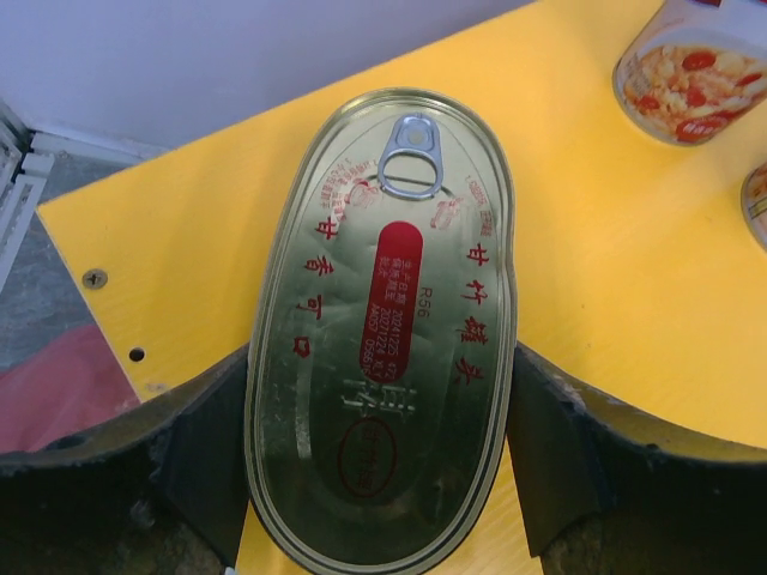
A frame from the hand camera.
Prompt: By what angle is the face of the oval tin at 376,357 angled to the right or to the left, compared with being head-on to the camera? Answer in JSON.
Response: {"direction": "right", "degrees": 6}

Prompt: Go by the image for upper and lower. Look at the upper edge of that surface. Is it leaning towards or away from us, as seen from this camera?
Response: away

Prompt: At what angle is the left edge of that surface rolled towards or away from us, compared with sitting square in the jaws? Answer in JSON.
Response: {"direction": "towards", "degrees": 8}

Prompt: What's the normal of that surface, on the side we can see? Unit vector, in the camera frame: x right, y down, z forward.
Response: x=0.12, y=-0.35, z=-0.93

